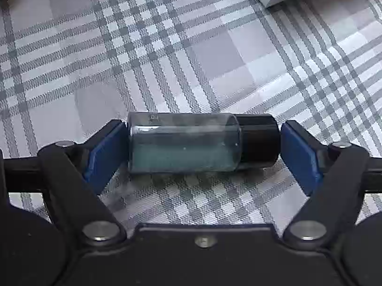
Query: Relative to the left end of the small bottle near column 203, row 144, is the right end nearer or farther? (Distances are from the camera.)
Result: farther
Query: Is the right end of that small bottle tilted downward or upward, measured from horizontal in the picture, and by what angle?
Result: down by 1°
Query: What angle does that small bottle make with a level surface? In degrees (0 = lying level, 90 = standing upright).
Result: 0°
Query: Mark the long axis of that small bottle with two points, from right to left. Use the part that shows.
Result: column 280, row 143 and column 126, row 141
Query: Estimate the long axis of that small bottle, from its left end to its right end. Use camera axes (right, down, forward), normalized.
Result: x=0.98, y=0.01, z=0.18
